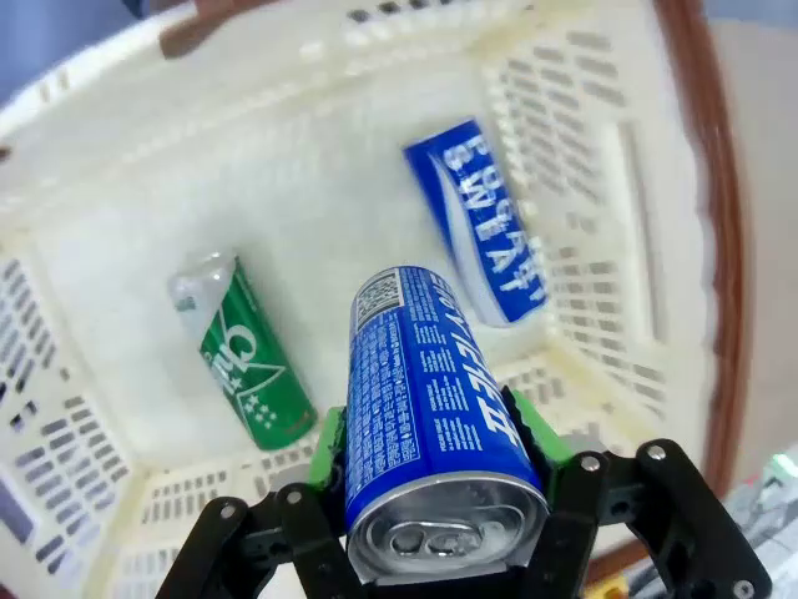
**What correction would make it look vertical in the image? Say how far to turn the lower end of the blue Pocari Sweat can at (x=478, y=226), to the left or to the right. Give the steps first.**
Ends: lower (x=517, y=321); upper (x=437, y=133)
Result: Turn it left by 23°

